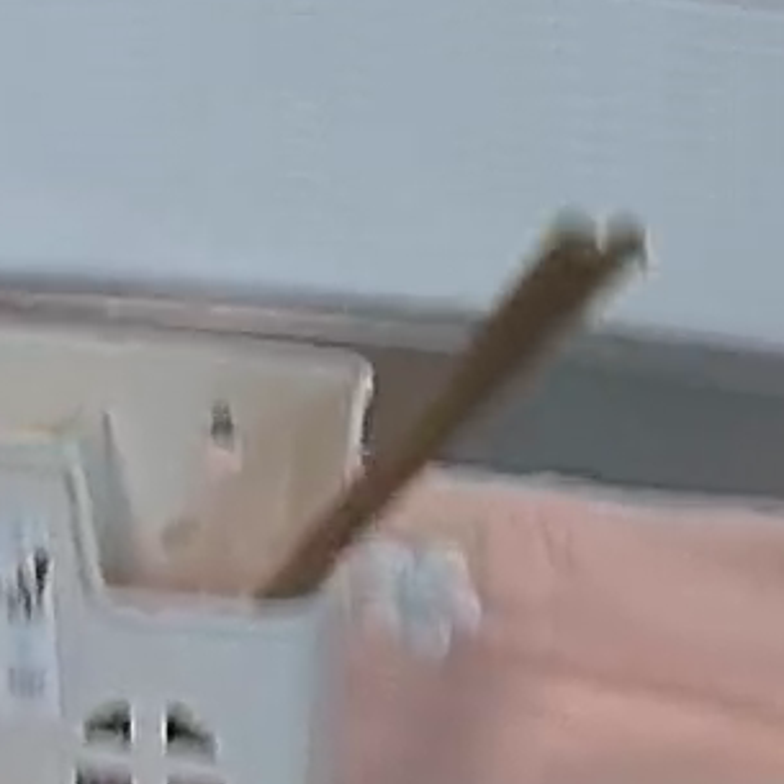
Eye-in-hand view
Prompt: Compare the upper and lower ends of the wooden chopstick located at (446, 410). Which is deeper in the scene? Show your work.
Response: Ends: lower (267, 603); upper (625, 219)
Axis, upper to lower (right, down, forward): x=-0.48, y=0.55, z=0.68
Result: Lower

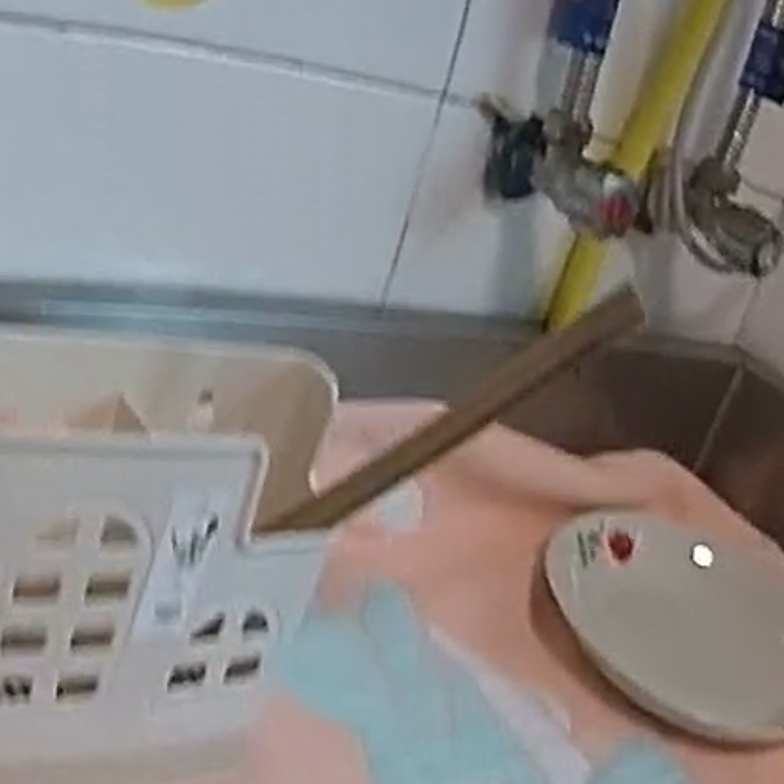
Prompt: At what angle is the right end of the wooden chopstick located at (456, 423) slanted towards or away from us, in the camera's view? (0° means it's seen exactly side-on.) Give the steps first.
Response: Ends: right (639, 296); left (269, 548)
Axis, left to right (right, down, forward): x=0.81, y=-0.55, z=-0.21
Result: Towards by 11 deg

